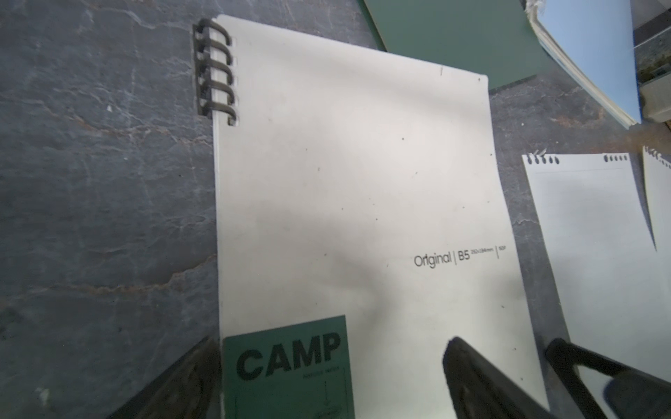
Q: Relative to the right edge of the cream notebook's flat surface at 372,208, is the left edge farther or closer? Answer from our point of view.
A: closer
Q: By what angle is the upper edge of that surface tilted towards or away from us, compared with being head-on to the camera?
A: 13 degrees away from us
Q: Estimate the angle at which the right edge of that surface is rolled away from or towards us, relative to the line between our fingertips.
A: 20 degrees away from us
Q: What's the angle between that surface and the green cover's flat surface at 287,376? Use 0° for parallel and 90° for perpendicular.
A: 4 degrees
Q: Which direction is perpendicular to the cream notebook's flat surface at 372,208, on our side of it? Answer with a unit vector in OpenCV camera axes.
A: [0.35, -0.20, -0.92]
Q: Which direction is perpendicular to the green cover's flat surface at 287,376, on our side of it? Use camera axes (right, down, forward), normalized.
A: [0.29, -0.25, -0.92]
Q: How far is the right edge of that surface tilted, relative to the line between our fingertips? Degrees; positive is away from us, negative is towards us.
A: 17
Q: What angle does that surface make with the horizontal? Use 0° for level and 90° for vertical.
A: 5 degrees
